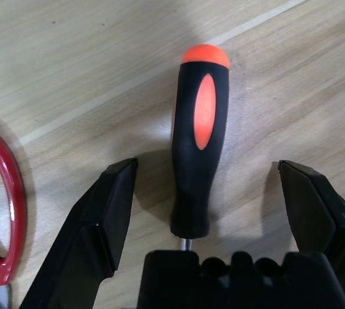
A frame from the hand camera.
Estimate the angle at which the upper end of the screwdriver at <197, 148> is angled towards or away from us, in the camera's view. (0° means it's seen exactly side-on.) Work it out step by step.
Ends: upper <204, 44>; lower <189, 250>
Axis, lower to upper (right, down, forward): x=0.06, y=-0.99, z=-0.12
Result: towards us by 6°
